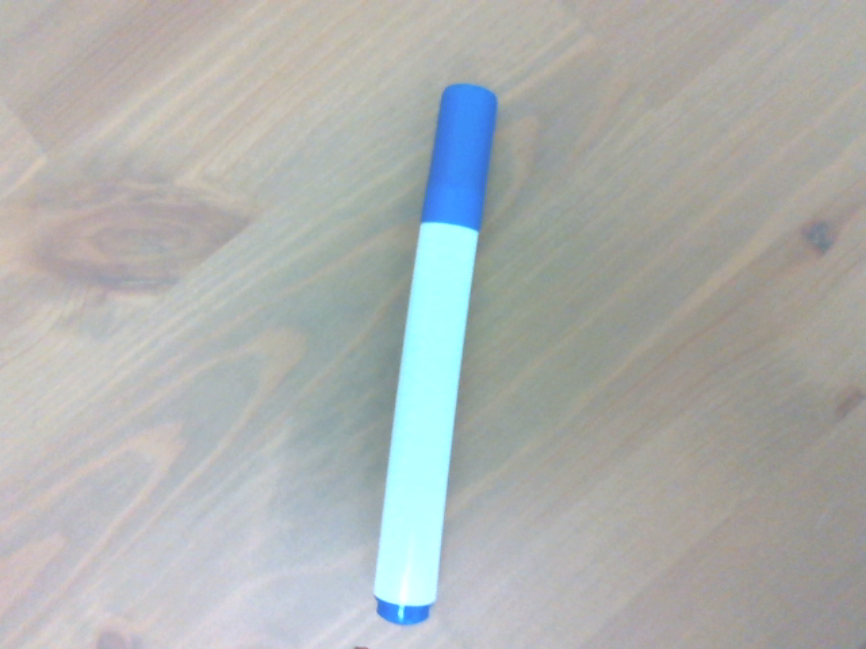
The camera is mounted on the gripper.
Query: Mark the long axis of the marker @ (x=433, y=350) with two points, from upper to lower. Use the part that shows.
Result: (x=468, y=84) and (x=397, y=623)
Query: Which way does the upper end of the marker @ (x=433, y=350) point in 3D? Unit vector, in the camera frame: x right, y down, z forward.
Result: x=0.13, y=-0.99, z=0.07
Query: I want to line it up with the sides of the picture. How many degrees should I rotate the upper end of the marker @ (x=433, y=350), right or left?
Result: Turn it left by 8°
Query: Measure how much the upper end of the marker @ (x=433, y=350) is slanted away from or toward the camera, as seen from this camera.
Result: Away by 2°
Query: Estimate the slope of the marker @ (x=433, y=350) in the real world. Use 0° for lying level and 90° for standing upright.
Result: 1°
